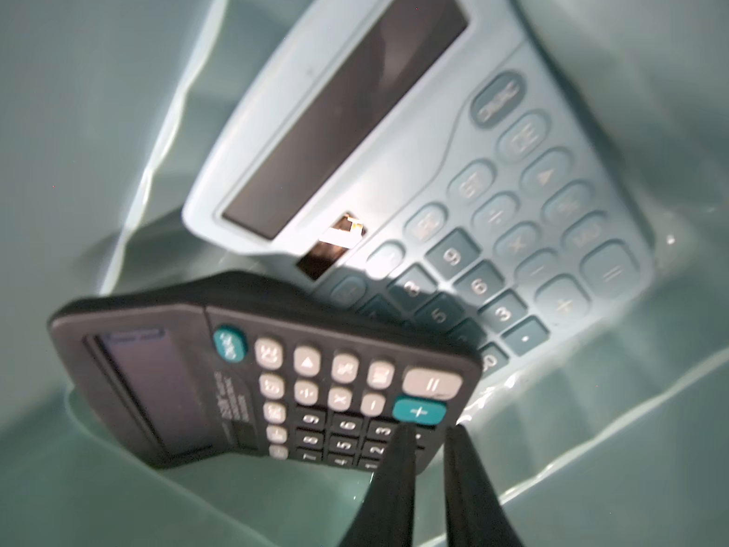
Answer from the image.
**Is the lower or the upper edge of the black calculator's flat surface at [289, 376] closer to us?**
the upper edge

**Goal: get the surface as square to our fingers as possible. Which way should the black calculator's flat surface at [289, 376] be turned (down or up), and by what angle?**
turn it up by 4°

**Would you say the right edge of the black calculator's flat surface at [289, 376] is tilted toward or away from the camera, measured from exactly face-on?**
toward the camera

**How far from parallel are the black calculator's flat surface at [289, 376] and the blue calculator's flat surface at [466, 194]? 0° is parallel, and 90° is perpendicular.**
2°

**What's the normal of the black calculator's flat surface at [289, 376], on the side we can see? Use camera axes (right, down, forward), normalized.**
x=-0.15, y=0.54, z=-0.83

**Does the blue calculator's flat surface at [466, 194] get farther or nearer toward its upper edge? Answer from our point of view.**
nearer

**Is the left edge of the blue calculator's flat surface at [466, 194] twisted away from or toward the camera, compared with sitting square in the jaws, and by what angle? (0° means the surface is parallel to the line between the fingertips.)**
toward the camera by 1°

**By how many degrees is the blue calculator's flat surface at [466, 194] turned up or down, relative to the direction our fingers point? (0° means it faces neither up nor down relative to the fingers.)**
down by 3°

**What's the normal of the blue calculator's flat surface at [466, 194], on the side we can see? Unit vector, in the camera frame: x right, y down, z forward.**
x=-0.17, y=0.51, z=-0.84

